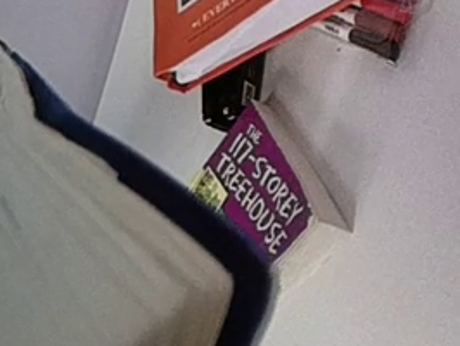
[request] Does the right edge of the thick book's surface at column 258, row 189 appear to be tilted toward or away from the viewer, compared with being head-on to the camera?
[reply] toward
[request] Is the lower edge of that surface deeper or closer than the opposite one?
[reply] closer
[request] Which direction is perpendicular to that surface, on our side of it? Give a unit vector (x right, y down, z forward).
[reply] [-0.77, -0.27, -0.58]
